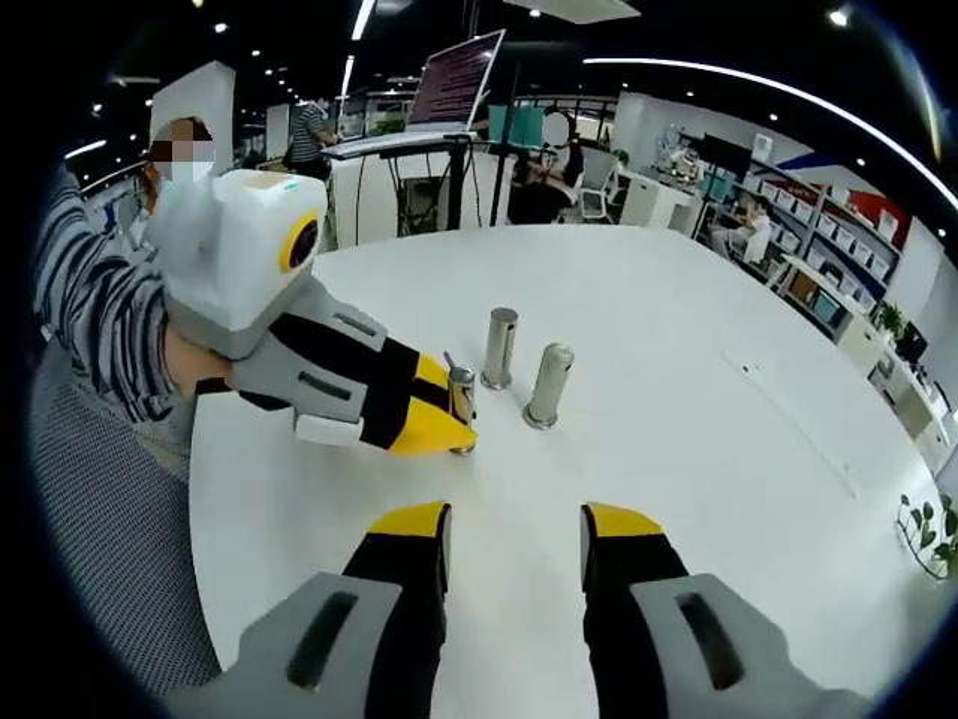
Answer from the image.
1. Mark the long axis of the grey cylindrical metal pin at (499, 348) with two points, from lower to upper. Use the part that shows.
(494, 389) and (504, 307)
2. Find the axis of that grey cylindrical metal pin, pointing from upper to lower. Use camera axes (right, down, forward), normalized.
(-0.06, 0.76, 0.64)
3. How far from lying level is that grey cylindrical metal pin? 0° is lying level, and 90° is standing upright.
89°
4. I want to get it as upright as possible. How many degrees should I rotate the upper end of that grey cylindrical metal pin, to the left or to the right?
Turn it 1° right
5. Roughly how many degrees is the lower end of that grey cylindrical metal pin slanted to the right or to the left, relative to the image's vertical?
7° left
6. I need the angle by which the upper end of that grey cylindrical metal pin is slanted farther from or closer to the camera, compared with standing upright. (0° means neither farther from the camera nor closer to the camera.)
1° farther
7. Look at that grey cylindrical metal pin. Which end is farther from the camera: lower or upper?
Lower
